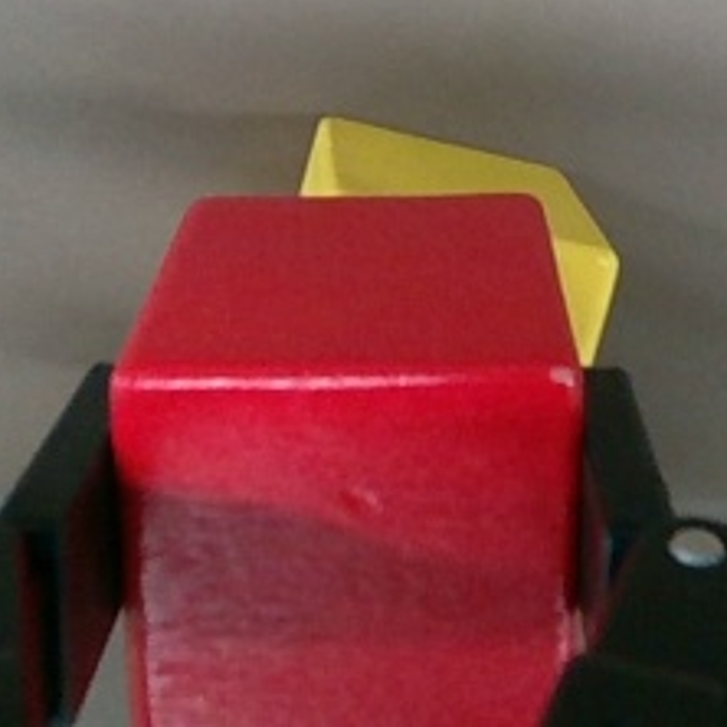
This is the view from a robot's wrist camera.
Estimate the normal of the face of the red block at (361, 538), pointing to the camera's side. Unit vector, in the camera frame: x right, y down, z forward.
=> (-0.03, 0.46, -0.89)
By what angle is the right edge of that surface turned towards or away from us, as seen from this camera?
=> 2° towards
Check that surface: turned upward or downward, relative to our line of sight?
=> down
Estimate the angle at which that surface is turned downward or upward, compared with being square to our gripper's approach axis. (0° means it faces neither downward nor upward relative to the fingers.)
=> 4° down
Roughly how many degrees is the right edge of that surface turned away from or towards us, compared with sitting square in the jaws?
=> 1° away
